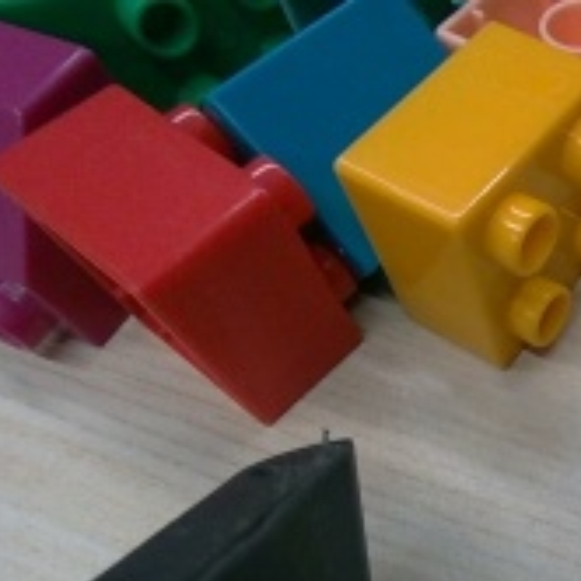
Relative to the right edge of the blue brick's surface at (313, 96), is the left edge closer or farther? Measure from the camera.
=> Closer
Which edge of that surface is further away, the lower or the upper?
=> Upper
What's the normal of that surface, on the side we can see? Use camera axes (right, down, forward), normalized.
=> x=0.14, y=-0.18, z=-0.97
